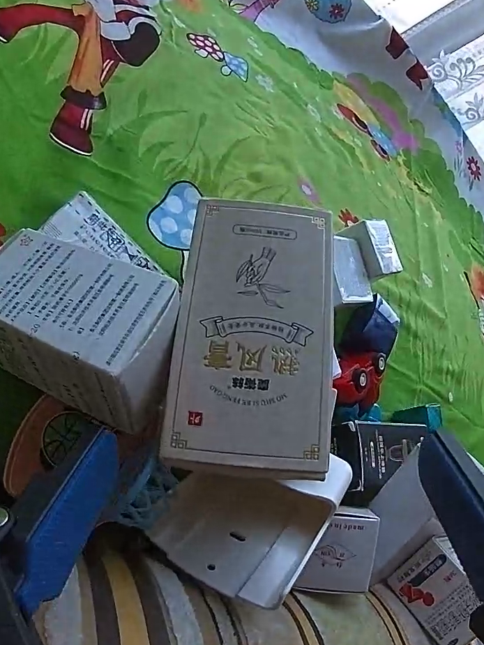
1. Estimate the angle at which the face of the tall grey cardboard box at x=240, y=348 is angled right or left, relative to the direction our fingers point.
5 deg right
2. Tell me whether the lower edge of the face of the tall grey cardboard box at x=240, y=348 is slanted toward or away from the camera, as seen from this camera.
toward
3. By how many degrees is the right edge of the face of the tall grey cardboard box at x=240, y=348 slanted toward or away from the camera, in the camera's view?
2 deg away
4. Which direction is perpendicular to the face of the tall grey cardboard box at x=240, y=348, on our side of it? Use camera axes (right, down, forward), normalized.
[0.03, -0.36, -0.93]
